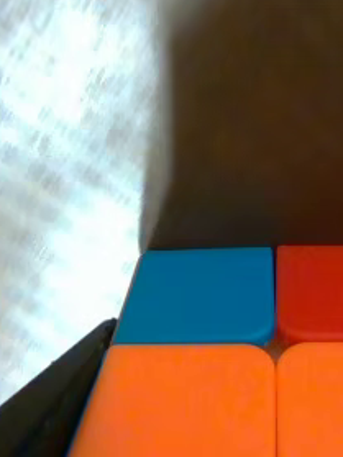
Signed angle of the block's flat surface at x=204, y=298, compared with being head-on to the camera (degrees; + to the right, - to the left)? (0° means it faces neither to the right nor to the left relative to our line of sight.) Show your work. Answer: Normal (right, down, forward): [-0.11, -0.82, -0.57]
Result: -7
